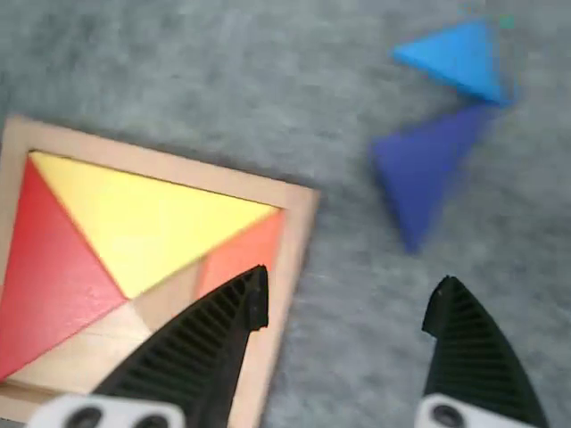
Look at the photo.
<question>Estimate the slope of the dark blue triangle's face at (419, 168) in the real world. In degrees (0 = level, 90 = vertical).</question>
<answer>0°</answer>
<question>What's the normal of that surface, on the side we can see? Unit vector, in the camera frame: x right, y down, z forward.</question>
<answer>x=0.00, y=0.11, z=-0.99</answer>
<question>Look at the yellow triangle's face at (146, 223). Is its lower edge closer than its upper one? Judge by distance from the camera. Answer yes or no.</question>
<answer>No</answer>
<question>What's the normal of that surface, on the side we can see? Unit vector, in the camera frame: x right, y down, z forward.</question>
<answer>x=0.01, y=0.12, z=-0.99</answer>
